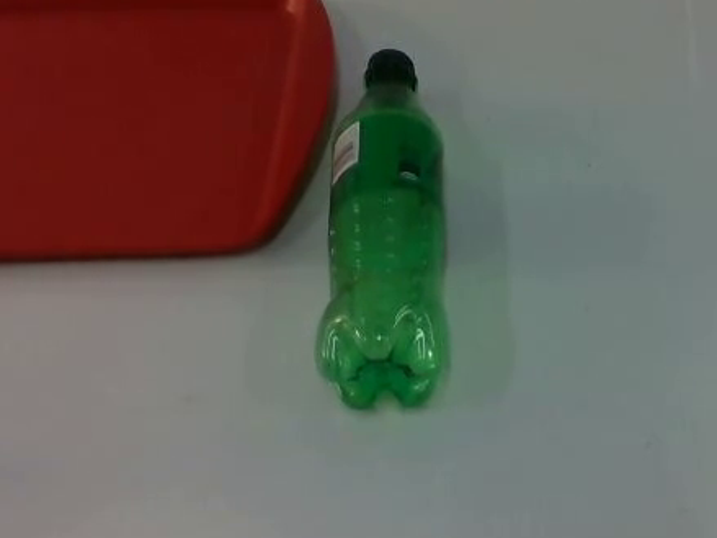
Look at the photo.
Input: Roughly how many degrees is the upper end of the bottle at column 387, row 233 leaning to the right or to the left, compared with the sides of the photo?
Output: 1 degree right
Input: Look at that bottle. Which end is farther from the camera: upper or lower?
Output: upper
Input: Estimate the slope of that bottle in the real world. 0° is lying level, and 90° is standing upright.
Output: 7 degrees
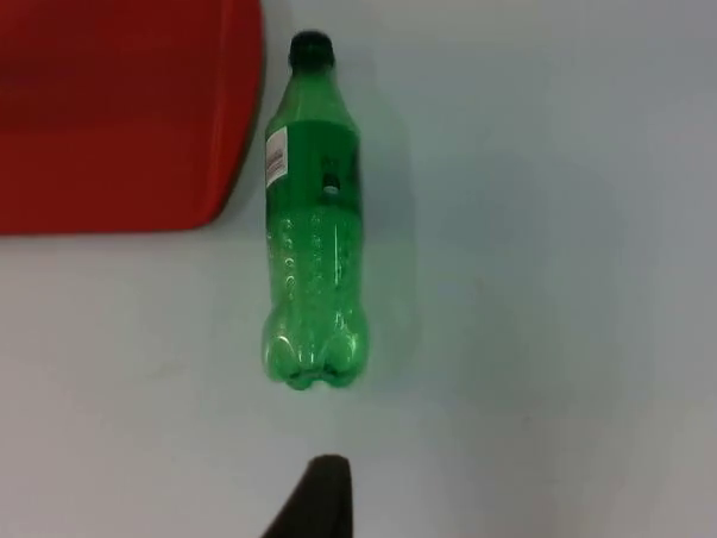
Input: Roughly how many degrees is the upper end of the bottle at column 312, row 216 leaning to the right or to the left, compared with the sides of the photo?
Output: 1 degree left
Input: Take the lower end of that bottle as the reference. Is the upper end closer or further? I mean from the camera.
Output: further
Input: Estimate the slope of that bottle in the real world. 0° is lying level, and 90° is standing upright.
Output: 3 degrees
